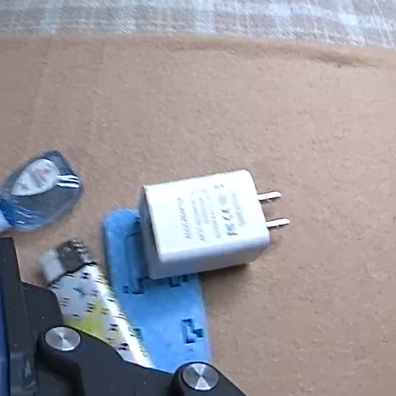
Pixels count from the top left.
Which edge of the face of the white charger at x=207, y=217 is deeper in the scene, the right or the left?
right
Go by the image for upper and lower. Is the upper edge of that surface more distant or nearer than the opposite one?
more distant
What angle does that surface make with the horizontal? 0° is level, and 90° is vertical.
11 degrees
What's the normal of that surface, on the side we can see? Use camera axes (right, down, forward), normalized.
x=0.21, y=-0.46, z=-0.86
